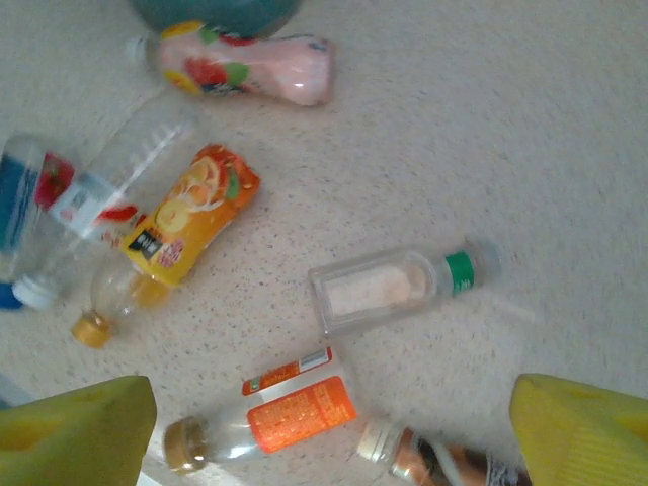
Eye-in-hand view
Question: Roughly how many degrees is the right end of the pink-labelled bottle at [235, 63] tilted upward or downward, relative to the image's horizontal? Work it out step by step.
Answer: Ends: right [332, 75]; left [126, 50]
Result: down by 7°

